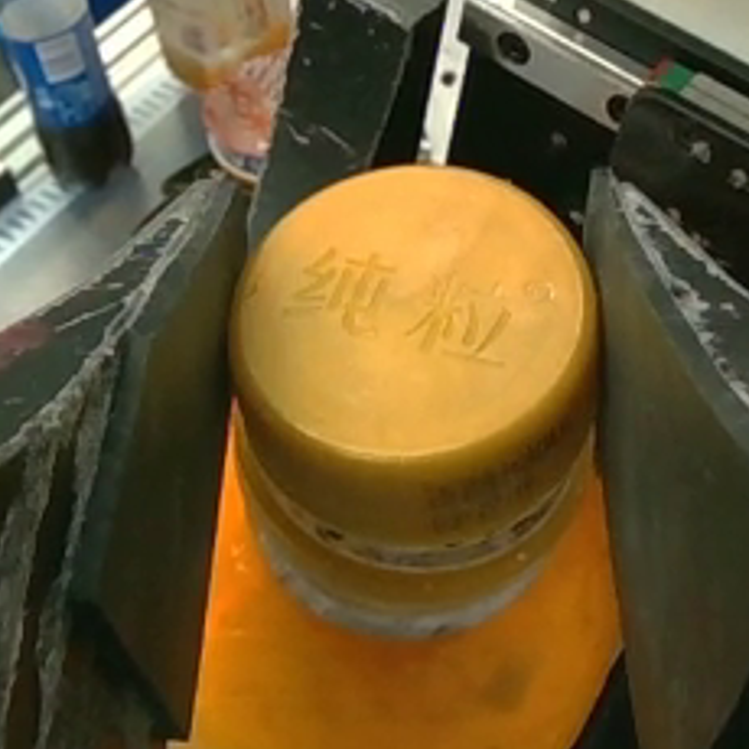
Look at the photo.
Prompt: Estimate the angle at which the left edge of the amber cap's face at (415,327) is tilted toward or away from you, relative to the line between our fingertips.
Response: 2 degrees away

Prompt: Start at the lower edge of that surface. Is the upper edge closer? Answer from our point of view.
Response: No

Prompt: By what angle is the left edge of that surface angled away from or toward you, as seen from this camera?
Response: 3 degrees away

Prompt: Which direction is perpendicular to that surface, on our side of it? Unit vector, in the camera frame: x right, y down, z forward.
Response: (-0.06, -0.56, -0.82)

